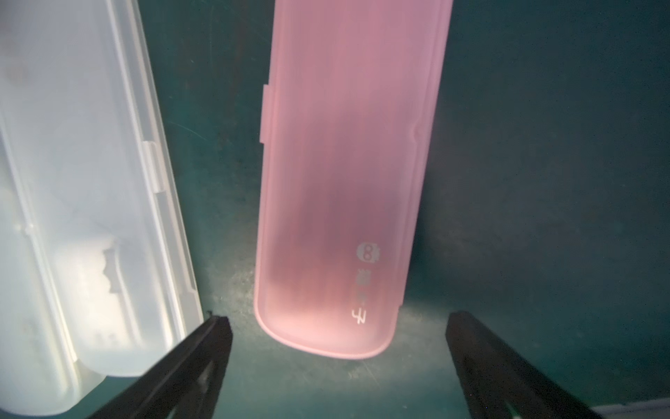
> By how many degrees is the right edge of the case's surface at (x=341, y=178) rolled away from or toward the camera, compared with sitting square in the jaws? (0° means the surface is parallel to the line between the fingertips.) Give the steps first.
Normal (right, down, forward): x=-0.07, y=0.13, z=-0.99
Line between the fingertips: x=1.00, y=0.01, z=0.00
Result: 4° toward the camera
